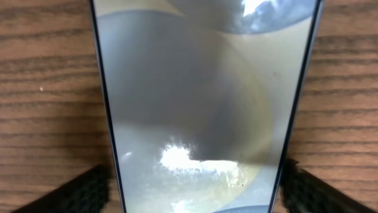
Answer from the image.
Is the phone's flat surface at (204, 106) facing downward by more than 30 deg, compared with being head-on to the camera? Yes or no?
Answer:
no
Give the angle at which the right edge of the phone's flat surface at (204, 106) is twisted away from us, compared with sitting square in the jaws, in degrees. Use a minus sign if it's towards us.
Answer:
-1
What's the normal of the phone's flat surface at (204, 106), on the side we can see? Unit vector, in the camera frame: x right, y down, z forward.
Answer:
x=-0.03, y=0.36, z=-0.93
